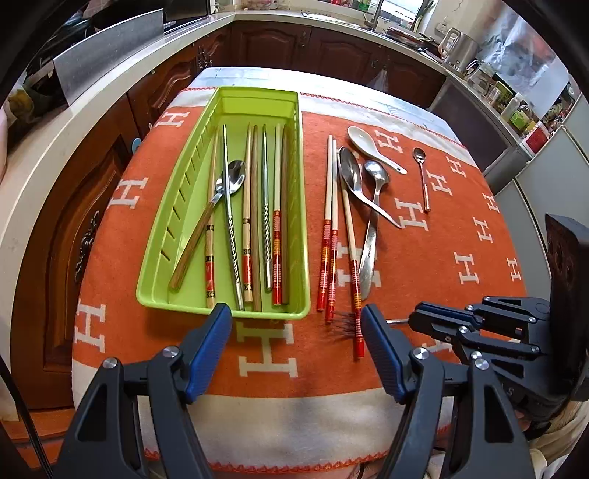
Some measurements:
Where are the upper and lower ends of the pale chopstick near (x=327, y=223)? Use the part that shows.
(x=330, y=135) and (x=320, y=311)
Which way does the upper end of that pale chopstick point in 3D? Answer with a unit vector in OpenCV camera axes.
(0.12, -0.86, 0.49)
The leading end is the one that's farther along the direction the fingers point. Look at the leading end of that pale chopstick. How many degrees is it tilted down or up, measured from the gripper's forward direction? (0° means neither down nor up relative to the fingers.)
48 degrees up.
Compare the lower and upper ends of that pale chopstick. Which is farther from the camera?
The upper end.
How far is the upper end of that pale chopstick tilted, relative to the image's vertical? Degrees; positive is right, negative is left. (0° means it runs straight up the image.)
3
